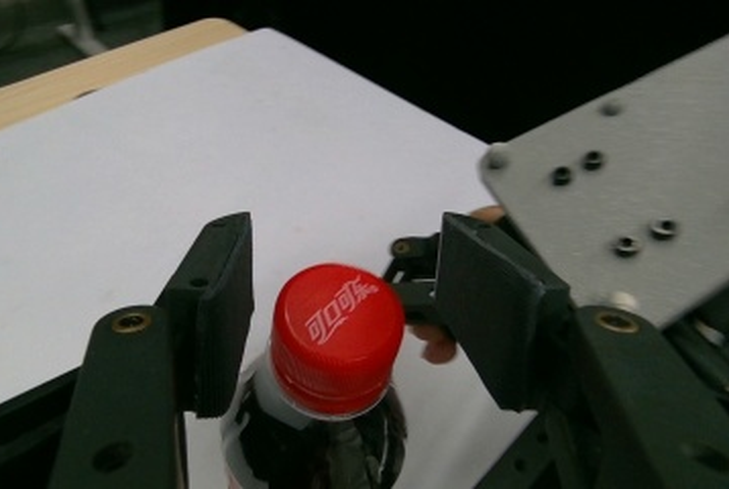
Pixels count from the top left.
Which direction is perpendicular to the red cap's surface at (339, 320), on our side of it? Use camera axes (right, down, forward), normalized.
x=0.18, y=-0.68, z=-0.71
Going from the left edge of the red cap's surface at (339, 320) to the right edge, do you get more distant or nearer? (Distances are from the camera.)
more distant
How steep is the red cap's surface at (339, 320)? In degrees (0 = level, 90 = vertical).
4 degrees
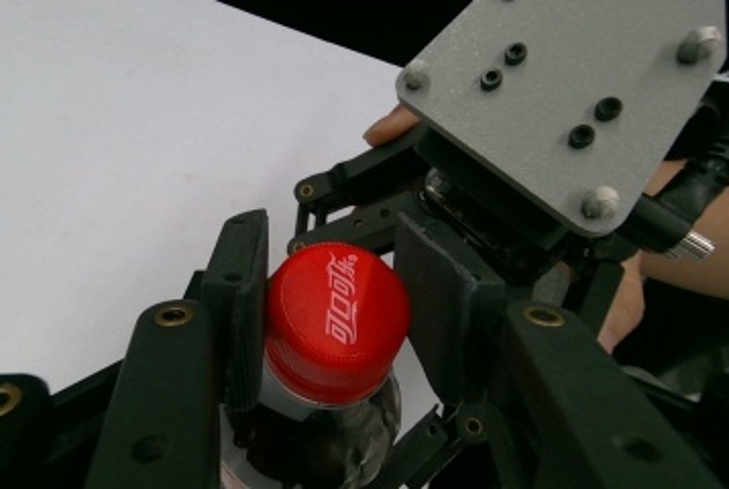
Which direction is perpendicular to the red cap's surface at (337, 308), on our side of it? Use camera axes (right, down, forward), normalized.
x=0.27, y=-0.51, z=-0.82
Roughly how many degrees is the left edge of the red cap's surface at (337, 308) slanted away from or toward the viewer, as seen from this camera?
toward the viewer by 14 degrees
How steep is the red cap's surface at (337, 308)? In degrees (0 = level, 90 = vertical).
3 degrees
